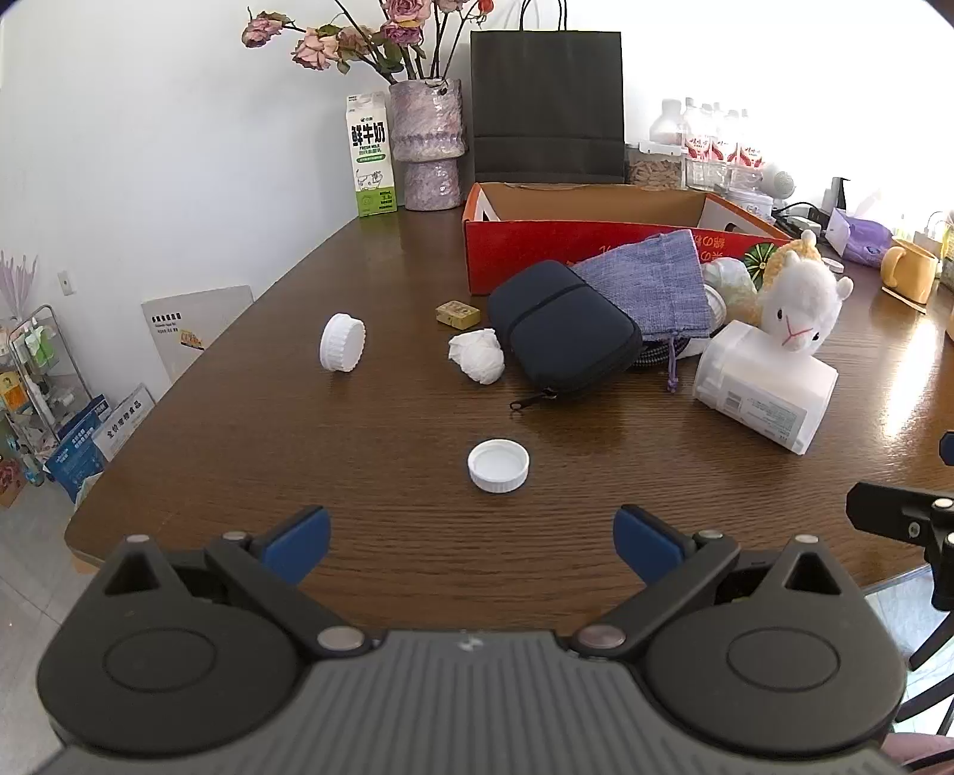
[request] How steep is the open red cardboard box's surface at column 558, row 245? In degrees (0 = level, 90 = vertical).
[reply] 86°
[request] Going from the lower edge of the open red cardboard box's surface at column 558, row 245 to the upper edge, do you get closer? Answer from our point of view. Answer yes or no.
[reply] yes
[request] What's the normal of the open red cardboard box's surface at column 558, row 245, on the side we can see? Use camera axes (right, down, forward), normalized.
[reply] [-0.05, 0.63, -0.77]
